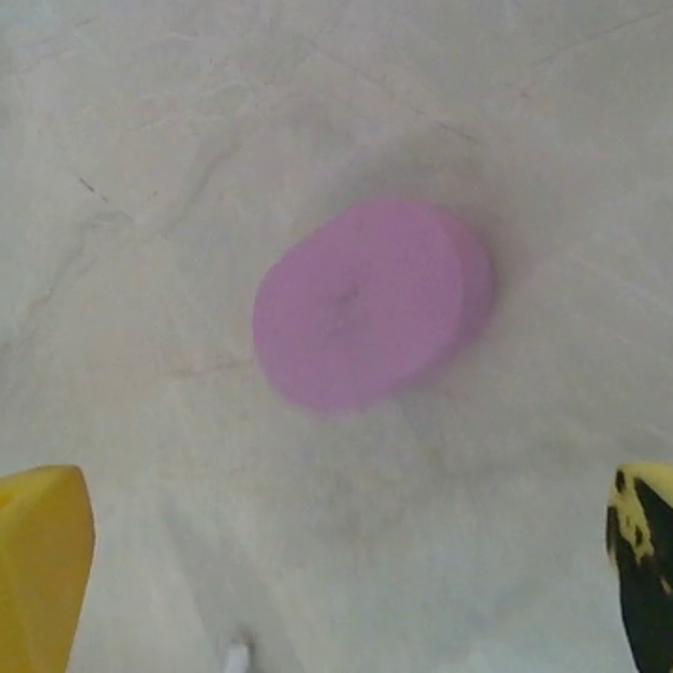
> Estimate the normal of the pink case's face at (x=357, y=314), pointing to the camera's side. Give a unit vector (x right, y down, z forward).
(-0.56, 0.12, -0.82)
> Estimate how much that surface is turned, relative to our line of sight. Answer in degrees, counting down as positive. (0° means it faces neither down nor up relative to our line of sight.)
6
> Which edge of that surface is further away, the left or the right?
left
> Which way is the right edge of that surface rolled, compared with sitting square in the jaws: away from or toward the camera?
toward
